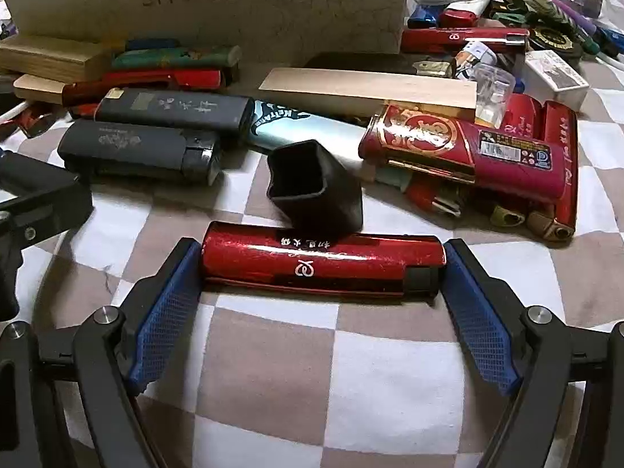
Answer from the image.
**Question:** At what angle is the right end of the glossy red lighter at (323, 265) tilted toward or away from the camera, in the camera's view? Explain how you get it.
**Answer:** Ends: right (444, 270); left (201, 250)
Axis, left to right (right, down, forward): [0.99, 0.08, -0.10]
Result: 4° toward

